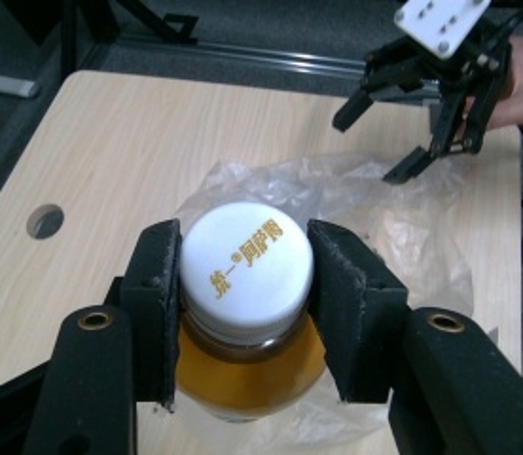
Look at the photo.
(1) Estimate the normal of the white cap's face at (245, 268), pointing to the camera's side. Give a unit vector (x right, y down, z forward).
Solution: [0.08, -0.38, -0.92]
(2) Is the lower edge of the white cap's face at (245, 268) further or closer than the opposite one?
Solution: closer
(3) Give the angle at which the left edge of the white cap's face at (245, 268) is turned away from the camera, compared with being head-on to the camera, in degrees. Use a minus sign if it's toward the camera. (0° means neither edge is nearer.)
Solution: -3
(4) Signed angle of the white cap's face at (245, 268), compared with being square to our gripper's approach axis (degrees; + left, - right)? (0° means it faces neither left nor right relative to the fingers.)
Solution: 3
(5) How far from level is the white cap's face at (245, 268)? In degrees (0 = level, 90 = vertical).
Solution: 8°
